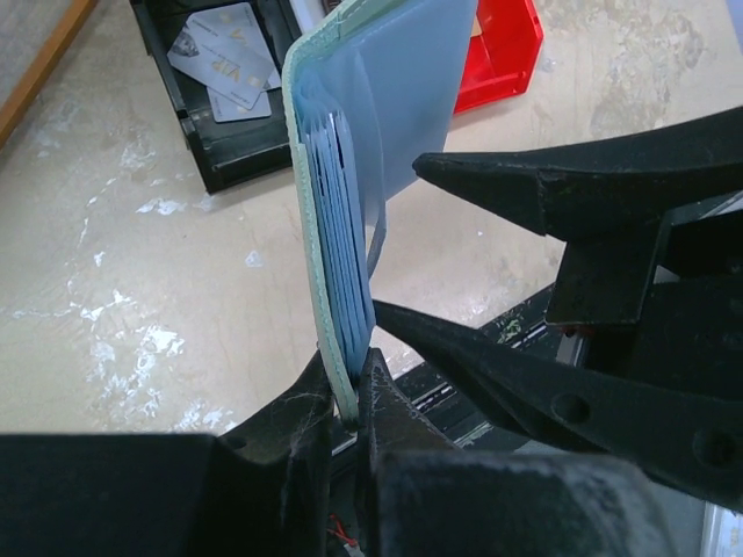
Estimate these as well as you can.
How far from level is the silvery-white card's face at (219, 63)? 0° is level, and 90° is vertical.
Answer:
2°
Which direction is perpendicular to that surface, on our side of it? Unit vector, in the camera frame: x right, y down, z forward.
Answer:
[0.29, -0.02, -0.96]
